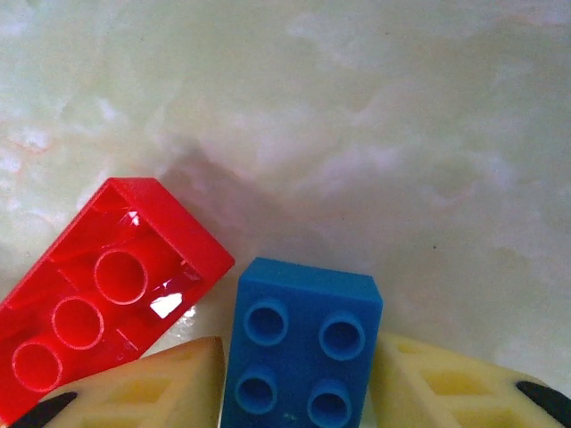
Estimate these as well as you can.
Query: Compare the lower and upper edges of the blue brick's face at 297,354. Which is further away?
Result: Lower.
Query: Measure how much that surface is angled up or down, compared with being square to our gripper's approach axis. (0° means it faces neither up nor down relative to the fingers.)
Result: Up by 21°.
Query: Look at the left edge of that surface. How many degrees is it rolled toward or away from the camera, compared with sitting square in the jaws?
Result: Away by 1°.
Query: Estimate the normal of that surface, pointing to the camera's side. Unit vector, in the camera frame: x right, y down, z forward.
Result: (-0.04, 0.07, -1.00)
